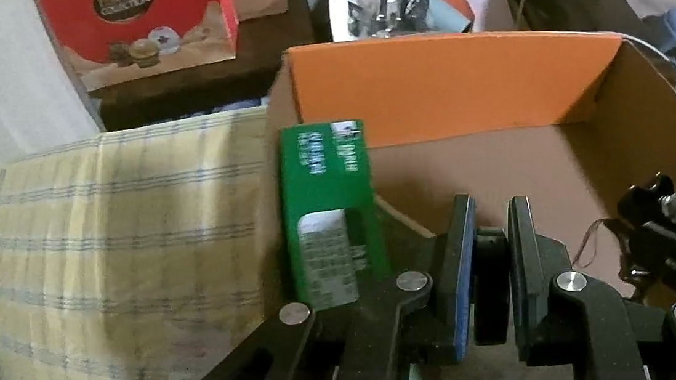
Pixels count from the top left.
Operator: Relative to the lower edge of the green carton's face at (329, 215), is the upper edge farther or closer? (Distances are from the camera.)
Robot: farther
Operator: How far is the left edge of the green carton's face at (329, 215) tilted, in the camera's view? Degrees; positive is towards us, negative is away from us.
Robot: -8
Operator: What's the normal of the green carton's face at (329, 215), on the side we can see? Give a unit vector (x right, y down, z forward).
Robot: x=-0.10, y=-0.36, z=-0.93
